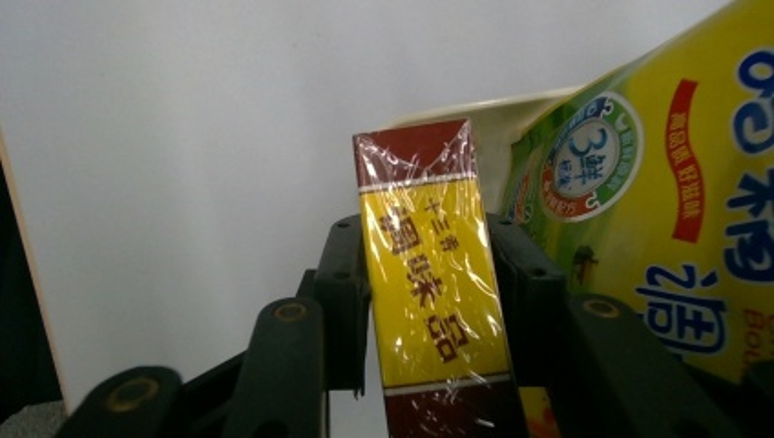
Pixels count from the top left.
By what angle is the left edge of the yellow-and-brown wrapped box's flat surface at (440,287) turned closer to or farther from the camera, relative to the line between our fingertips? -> 4° farther
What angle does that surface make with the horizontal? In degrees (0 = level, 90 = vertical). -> 16°
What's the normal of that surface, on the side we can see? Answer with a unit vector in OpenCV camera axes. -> (-0.06, -0.18, -0.98)
